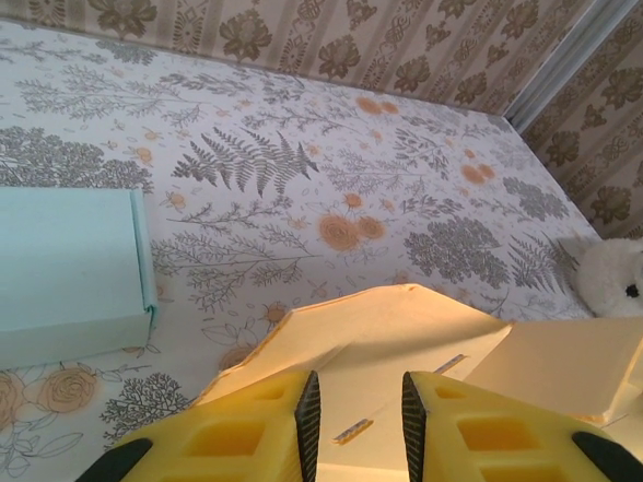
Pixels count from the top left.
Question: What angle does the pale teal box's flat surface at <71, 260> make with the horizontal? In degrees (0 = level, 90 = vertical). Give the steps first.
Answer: Normal (right, down, forward): (0.37, -0.60, -0.71)
Up: (0.37, -0.60, -0.71)
Result: 0 deg

